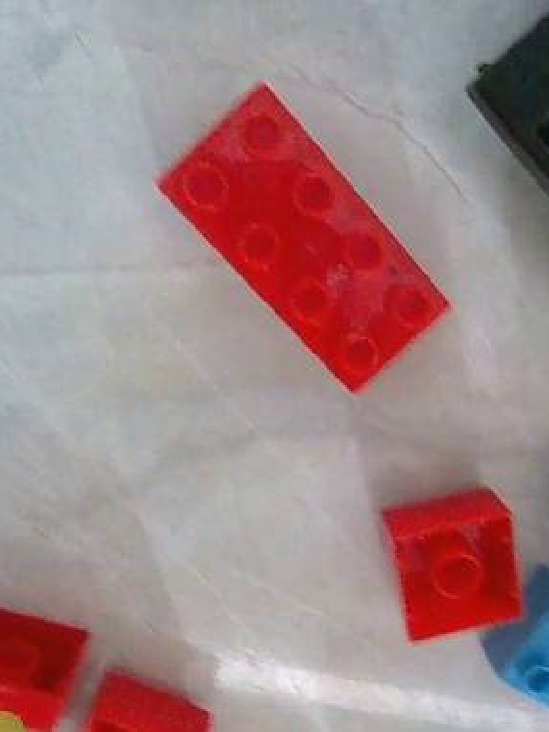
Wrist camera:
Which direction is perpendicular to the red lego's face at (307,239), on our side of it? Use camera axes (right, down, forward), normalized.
(-0.02, 0.20, -0.98)

